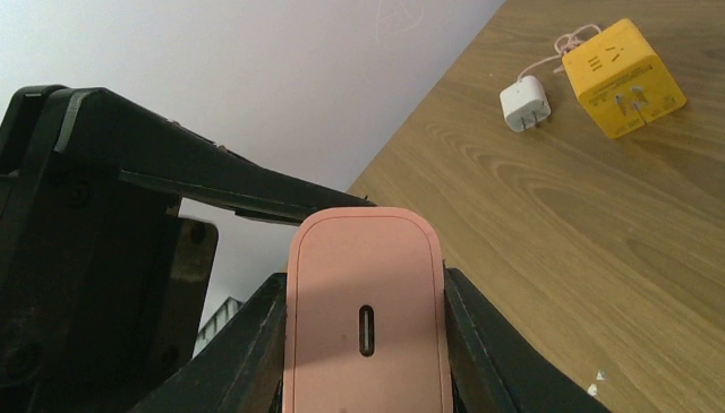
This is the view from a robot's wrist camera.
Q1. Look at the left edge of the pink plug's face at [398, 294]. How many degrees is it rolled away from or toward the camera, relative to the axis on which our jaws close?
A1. 1 degree toward

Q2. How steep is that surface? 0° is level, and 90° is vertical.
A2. 55 degrees

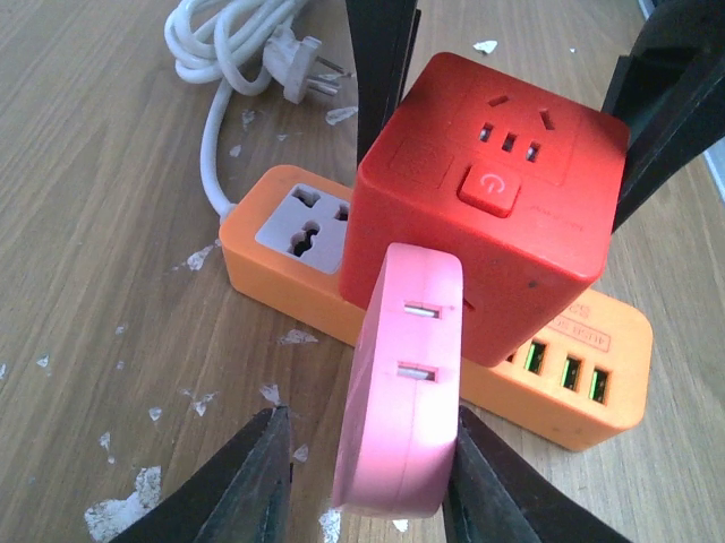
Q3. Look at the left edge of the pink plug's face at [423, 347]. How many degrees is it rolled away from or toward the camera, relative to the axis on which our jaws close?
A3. 5 degrees toward

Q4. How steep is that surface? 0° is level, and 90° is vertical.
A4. 3 degrees

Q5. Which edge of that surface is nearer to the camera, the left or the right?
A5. left

